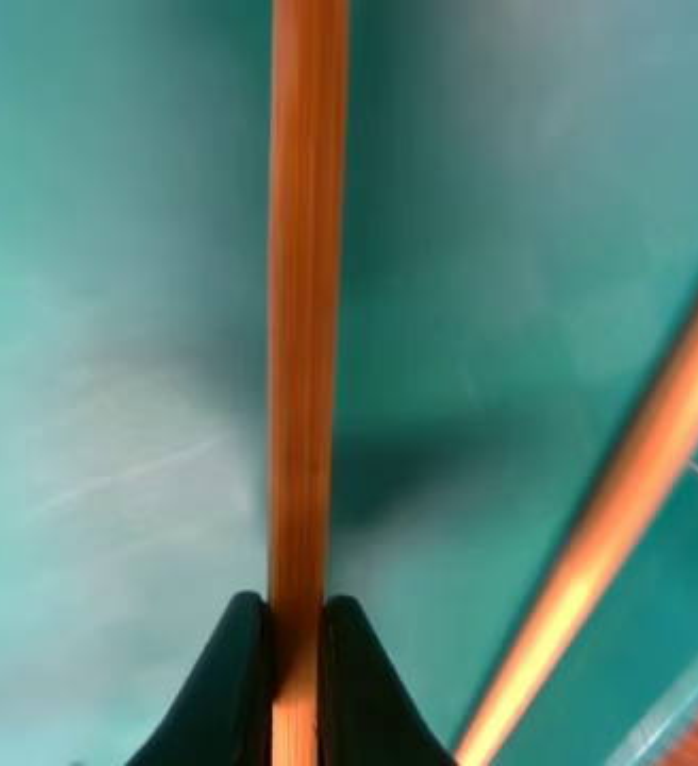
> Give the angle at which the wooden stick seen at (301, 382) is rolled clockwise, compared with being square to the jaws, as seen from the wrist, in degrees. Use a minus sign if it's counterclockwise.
1
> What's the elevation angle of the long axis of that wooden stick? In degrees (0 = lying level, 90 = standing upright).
18°
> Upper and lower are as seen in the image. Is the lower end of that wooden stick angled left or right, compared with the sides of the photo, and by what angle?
Left by 1°
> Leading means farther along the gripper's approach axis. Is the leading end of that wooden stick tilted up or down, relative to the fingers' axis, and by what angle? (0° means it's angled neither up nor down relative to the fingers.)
Up by 73°
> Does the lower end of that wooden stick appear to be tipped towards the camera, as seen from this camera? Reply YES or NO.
NO
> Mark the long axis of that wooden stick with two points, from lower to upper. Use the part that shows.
(291, 765) and (310, 0)
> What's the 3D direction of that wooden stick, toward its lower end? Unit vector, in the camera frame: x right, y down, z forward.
(-0.03, 0.99, 0.13)
